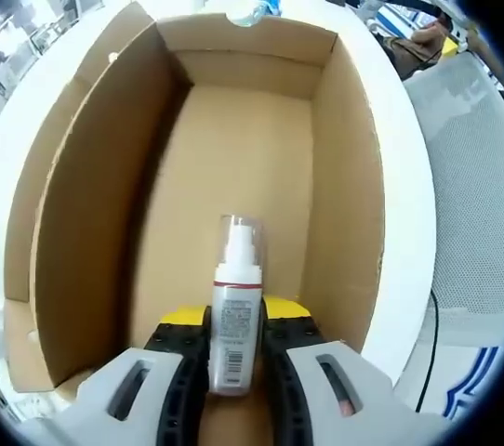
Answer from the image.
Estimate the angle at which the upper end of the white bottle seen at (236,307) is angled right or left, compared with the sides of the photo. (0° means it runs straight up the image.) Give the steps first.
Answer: Ends: upper (244,216); lower (226,395)
Result: right by 6°
